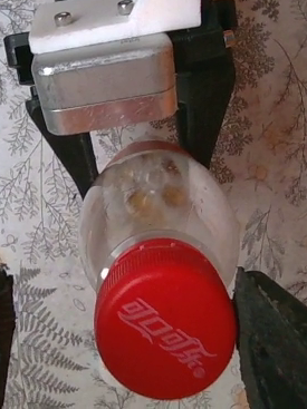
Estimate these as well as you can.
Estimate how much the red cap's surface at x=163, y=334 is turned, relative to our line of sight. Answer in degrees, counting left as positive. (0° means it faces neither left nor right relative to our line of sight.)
-4
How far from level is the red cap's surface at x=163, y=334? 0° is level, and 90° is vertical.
9°
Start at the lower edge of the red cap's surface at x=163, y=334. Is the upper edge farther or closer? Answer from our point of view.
closer
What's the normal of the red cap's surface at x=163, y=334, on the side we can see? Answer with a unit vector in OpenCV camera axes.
(0.04, 0.29, -0.96)
